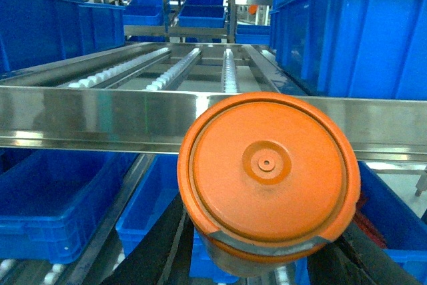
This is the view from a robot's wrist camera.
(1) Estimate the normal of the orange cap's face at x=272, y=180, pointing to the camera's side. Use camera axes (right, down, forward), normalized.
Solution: x=-0.02, y=-0.21, z=-0.98
